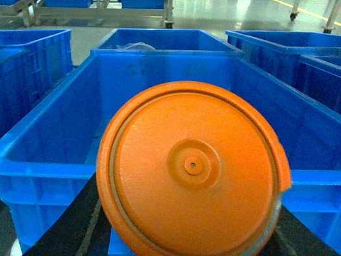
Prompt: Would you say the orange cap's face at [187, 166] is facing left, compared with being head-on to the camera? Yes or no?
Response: No.

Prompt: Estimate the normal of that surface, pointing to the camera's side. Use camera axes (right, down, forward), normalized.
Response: (0.10, -0.07, -0.99)

